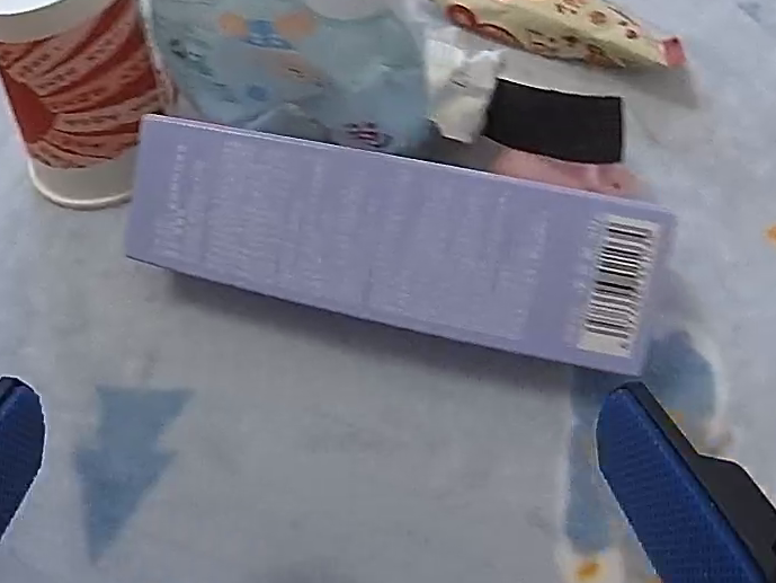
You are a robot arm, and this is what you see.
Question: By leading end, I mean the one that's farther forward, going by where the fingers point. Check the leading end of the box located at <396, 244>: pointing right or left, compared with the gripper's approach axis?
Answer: left

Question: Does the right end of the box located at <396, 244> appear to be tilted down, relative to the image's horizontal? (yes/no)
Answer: yes

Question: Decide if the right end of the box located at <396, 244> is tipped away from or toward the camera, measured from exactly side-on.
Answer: toward

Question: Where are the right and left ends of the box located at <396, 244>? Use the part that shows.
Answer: <661, 302> and <131, 182>

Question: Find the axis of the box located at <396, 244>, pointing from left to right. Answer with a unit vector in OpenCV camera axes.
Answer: x=0.96, y=0.23, z=-0.17

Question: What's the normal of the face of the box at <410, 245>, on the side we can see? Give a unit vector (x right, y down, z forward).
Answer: x=-0.20, y=0.15, z=-0.97

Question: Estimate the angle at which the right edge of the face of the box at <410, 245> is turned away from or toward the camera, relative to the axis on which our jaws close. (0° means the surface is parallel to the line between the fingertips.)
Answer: 17° toward

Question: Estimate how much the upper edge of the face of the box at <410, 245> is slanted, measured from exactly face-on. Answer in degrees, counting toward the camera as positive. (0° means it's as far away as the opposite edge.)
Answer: 5

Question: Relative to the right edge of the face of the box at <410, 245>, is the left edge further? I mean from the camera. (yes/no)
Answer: yes

